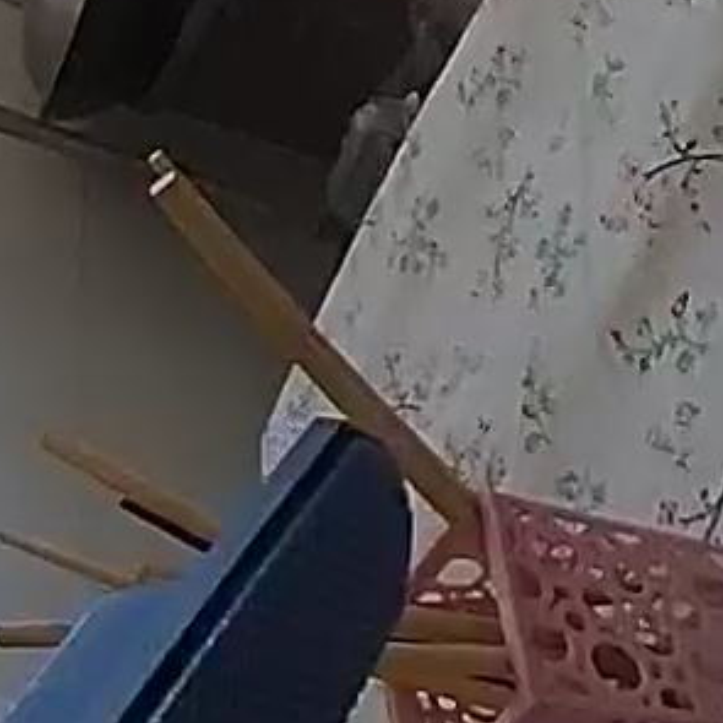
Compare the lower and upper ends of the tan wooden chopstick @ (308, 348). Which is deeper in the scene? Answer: The lower end.
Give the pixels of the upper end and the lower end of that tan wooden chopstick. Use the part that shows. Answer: (144, 164) and (483, 524)
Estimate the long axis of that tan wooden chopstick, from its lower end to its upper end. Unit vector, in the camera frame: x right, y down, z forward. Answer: (-0.65, -0.67, -0.36)
